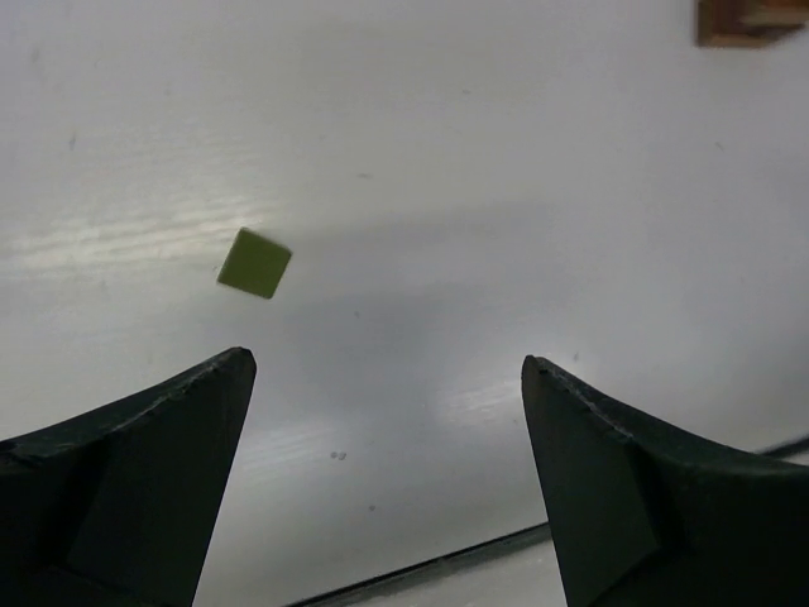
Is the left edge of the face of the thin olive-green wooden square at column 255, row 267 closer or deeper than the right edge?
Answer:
Closer.
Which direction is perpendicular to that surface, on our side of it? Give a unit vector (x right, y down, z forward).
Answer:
(0.78, 0.36, -0.51)
